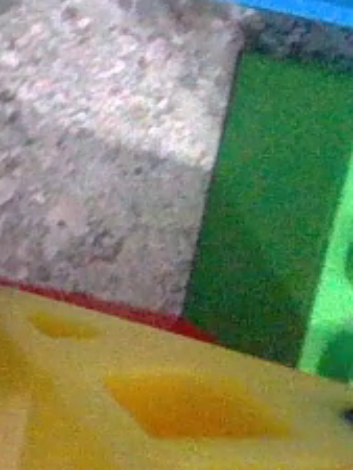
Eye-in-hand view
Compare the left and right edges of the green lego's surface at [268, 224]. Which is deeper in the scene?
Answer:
The left edge.
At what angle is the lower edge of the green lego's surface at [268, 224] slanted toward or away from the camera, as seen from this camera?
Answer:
4 deg away from the camera.
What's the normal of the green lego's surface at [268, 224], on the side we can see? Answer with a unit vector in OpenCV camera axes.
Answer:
(-0.69, 0.06, -0.72)
